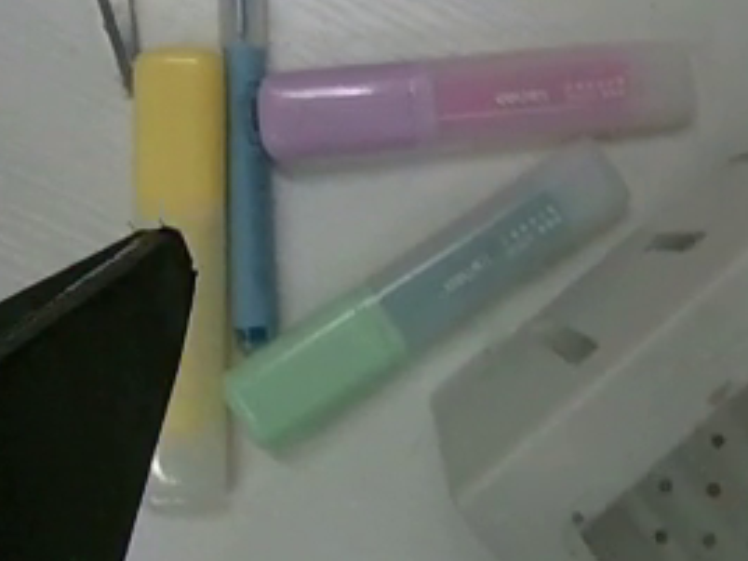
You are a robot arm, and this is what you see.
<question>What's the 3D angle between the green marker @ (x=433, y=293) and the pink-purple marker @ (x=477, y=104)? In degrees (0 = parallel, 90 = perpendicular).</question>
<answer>27 degrees</answer>
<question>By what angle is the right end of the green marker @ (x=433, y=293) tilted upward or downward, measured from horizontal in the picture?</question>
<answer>34 degrees up</answer>
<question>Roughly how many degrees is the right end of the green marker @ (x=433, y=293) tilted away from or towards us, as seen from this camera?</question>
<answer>3 degrees away</answer>
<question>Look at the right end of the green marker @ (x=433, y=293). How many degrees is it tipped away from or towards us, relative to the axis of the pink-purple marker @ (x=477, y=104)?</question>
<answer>1 degree towards</answer>
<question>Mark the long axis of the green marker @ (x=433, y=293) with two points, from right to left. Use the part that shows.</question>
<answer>(x=615, y=168) and (x=241, y=424)</answer>
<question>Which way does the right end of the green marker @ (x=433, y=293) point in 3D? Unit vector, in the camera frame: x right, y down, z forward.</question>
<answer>(0.83, -0.55, 0.01)</answer>
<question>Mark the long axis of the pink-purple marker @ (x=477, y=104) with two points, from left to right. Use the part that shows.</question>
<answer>(x=260, y=125) and (x=692, y=83)</answer>
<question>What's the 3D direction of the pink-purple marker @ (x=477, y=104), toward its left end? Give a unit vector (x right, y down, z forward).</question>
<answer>(-0.99, 0.11, -0.02)</answer>
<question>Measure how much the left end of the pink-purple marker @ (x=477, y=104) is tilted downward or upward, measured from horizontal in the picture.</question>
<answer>6 degrees down</answer>
